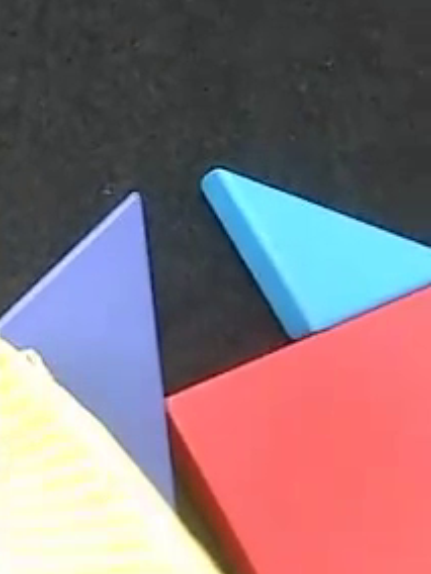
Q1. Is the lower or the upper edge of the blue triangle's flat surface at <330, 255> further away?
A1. The upper edge

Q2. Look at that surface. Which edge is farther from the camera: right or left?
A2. The right edge

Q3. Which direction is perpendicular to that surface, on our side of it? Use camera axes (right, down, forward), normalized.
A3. x=0.45, y=-0.25, z=-0.85

